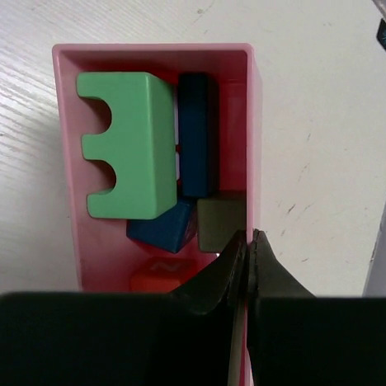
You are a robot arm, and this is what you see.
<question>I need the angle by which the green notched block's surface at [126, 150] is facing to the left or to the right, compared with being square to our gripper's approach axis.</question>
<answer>2 degrees to the left</answer>
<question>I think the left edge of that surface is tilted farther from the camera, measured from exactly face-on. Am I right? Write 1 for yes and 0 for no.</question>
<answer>1</answer>
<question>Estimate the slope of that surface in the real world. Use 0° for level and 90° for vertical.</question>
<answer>42 degrees</answer>
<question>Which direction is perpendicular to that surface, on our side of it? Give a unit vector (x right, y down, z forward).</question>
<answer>[-0.24, 0.19, -0.95]</answer>
